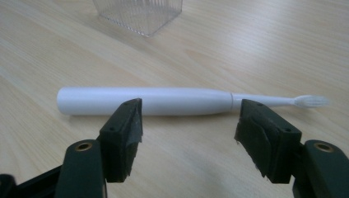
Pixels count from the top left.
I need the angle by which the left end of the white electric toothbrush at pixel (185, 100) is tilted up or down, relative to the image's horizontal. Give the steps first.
Ends: left (57, 98); right (327, 102)
Result: 1 degree up.
